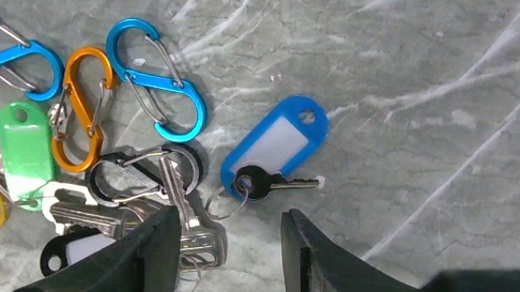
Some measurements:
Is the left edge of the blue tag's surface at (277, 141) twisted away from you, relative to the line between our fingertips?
yes
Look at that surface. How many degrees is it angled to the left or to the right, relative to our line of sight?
to the left by 6°
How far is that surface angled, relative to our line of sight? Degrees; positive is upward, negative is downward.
-13
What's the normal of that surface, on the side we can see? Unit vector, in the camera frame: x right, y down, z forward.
[-0.15, 0.24, -0.96]
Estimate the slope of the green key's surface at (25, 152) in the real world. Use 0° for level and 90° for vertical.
8°
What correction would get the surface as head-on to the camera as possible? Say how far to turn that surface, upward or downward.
turn it upward by 15°
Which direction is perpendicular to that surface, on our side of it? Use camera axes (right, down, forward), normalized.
[-0.04, 0.21, -0.98]
